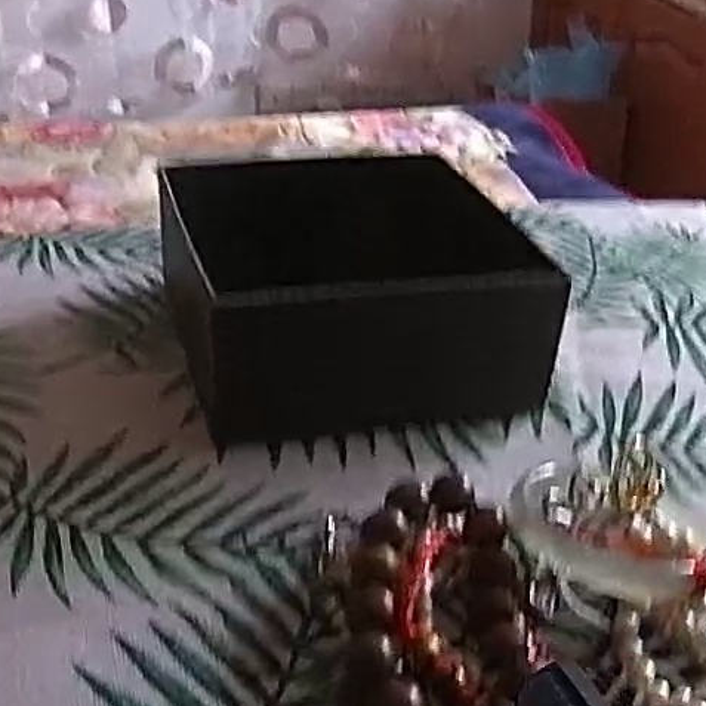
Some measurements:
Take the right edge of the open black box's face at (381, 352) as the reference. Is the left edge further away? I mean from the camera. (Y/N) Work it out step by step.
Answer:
Normal (right, down, forward): [0.31, 0.52, -0.80]
Result: N
